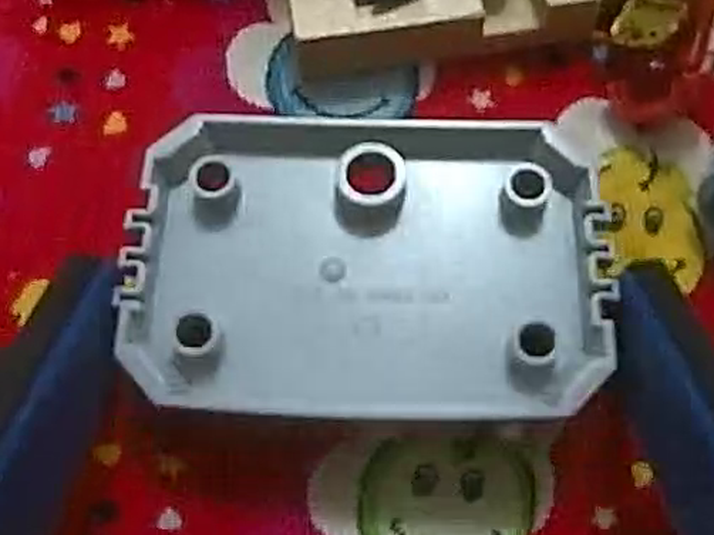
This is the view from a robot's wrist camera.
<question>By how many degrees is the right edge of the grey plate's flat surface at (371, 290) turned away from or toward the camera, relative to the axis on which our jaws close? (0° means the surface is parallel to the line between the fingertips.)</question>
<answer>2 deg toward</answer>
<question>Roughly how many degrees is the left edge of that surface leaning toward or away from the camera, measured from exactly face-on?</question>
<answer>0 deg</answer>
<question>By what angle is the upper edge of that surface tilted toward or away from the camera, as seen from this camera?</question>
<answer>18 deg away</answer>
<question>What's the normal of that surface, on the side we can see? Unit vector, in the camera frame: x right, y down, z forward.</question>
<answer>(-0.02, -0.34, -0.94)</answer>
